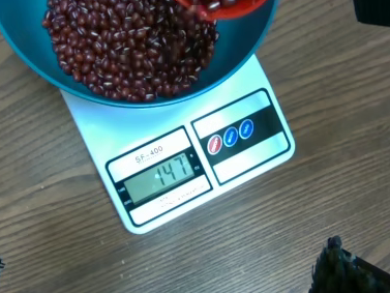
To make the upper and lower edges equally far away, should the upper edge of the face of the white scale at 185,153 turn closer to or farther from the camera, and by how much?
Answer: Turn it farther from the camera by 2 deg
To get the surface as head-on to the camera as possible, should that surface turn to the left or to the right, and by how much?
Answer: Turn it left by 12 deg
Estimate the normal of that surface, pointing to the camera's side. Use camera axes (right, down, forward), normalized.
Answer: (0.23, 0.02, -0.97)
